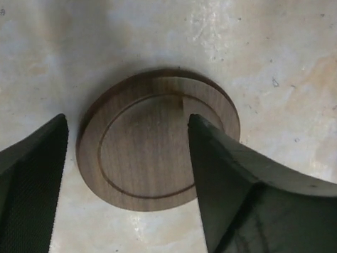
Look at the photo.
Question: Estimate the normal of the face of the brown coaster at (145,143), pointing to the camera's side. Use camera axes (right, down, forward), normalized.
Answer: (0.24, 0.54, -0.81)

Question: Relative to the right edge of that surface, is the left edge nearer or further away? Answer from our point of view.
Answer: nearer

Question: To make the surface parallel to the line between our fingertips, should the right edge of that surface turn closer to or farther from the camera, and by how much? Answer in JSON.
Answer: {"turn": "closer", "degrees": 8}

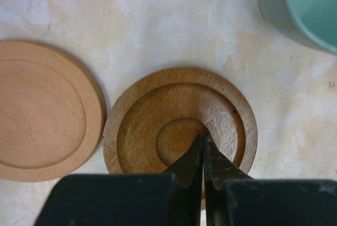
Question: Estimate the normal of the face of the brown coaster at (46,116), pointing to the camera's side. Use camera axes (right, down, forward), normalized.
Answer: (0.01, 0.19, -0.98)

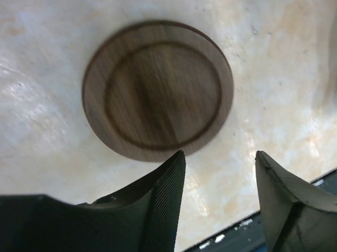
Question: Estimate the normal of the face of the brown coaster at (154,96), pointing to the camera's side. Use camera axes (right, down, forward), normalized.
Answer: (0.18, 0.45, -0.87)

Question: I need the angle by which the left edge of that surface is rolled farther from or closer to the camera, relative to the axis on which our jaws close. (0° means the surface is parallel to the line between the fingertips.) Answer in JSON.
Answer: {"direction": "closer", "degrees": 22}

